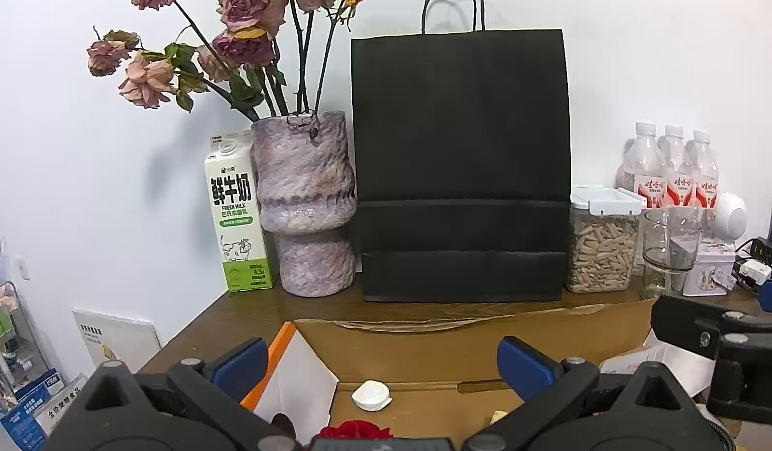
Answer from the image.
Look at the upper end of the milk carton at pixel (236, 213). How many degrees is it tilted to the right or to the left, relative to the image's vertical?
to the left by 11 degrees
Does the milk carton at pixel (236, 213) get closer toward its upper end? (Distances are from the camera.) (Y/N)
Y
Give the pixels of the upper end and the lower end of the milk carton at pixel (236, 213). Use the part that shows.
(223, 133) and (253, 291)
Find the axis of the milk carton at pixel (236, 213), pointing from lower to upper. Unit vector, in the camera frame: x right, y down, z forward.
x=-0.11, y=-0.97, z=-0.24
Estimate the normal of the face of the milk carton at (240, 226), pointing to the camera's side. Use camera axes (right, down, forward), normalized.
x=0.08, y=0.24, z=-0.97
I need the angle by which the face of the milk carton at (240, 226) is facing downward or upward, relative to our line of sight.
downward by 15 degrees
